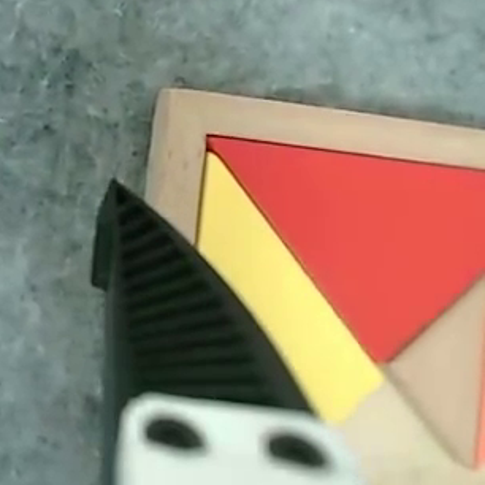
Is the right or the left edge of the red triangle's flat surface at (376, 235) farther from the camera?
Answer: Right
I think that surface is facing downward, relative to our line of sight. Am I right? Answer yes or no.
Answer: Yes
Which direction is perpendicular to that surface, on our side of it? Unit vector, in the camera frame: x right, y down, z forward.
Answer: [0.40, 0.15, -0.90]
